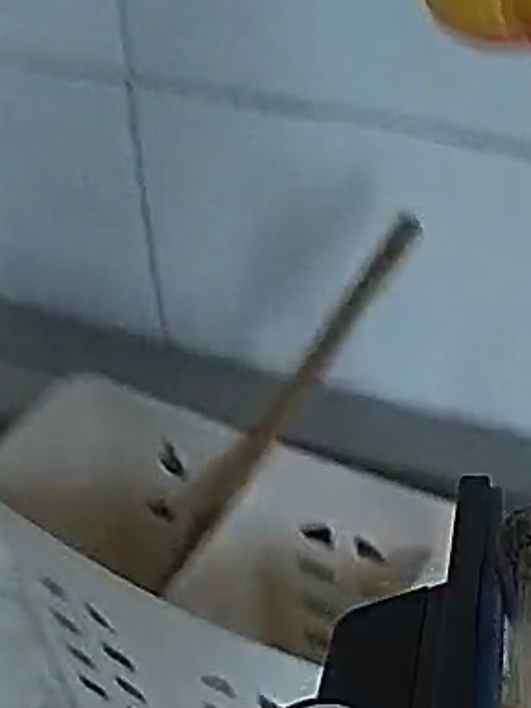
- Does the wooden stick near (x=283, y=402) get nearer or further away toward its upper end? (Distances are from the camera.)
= nearer
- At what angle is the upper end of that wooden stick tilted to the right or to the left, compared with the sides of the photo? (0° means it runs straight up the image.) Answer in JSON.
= {"direction": "right", "degrees": 36}
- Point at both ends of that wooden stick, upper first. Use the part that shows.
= (x=419, y=220) and (x=150, y=585)
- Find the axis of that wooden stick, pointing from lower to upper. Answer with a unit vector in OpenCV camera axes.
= [0.47, -0.66, -0.59]
